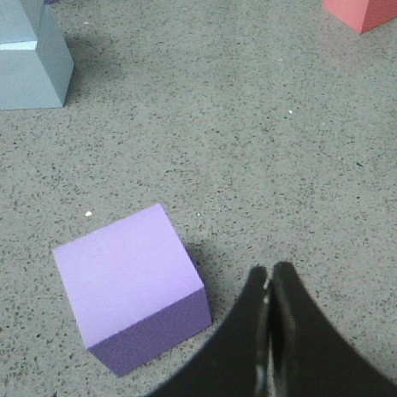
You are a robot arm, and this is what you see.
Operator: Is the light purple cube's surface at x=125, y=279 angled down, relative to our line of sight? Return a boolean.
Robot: false
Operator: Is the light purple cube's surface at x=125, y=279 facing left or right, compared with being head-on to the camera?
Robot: left
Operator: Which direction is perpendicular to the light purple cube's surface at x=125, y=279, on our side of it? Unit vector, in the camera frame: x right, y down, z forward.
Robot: x=-0.09, y=-0.55, z=-0.83
